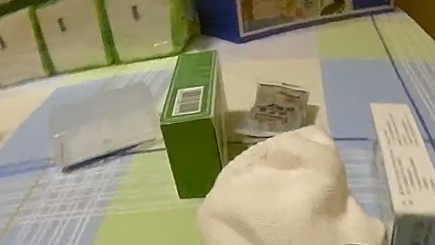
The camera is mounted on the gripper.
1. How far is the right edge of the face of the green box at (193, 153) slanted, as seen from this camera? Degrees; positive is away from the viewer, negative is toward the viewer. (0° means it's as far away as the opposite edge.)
-3
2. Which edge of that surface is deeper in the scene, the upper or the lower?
The lower edge
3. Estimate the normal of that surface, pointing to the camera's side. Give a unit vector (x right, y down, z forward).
x=-0.01, y=0.44, z=-0.90
